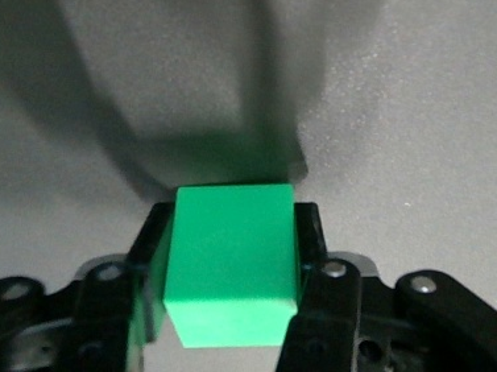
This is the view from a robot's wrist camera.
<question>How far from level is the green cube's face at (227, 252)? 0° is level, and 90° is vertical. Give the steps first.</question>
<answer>Normal (right, down, forward): [-0.04, -0.54, -0.84]
Up: [0.05, 0.84, -0.55]
Result: 90 degrees.</answer>
